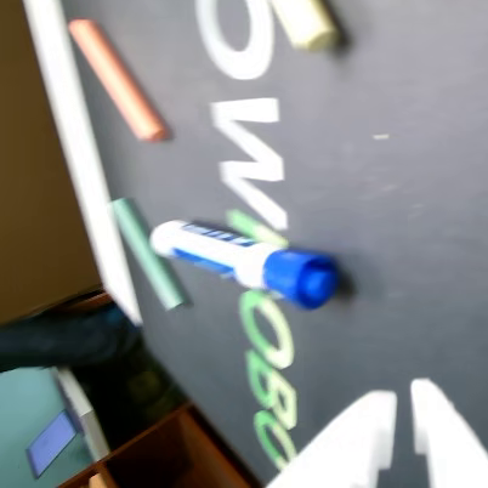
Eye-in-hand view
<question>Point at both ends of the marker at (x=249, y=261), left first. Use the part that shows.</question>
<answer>(x=153, y=230) and (x=335, y=289)</answer>
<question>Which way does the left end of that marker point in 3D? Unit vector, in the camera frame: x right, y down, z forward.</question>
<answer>[-0.50, -0.15, 0.85]</answer>
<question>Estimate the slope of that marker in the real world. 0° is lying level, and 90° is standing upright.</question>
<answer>0°.</answer>
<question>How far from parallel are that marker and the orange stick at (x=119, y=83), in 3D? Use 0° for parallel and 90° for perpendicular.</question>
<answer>48°.</answer>
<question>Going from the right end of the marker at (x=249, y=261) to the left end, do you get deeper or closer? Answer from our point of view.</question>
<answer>Deeper.</answer>
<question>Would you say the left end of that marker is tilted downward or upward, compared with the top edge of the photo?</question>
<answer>Upward.</answer>
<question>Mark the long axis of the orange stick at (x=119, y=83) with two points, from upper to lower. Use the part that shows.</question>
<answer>(x=76, y=19) and (x=157, y=140)</answer>
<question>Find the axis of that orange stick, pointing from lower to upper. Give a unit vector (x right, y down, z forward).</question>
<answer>[-0.52, -0.78, 0.34]</answer>
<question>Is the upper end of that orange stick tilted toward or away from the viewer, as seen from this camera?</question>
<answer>Away from the viewer.</answer>
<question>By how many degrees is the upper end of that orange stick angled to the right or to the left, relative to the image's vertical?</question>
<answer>To the left by 34°.</answer>
